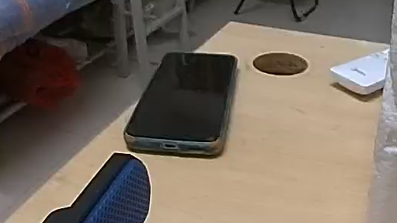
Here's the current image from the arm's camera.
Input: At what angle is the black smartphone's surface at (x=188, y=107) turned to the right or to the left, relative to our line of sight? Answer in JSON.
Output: {"direction": "left", "degrees": 6}
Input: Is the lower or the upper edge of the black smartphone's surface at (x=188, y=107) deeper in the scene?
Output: The upper edge
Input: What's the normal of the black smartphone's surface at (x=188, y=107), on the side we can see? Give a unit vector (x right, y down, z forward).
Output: [-0.04, -0.86, -0.50]
